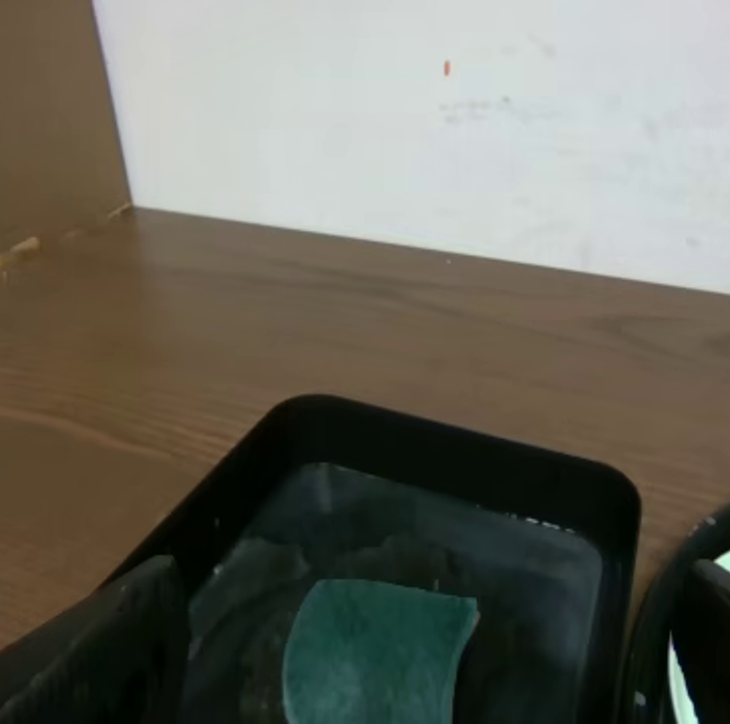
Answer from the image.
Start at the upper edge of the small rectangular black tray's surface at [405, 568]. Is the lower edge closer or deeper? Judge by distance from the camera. closer
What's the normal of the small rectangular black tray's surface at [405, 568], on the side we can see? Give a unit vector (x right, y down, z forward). [-0.01, -0.85, -0.53]
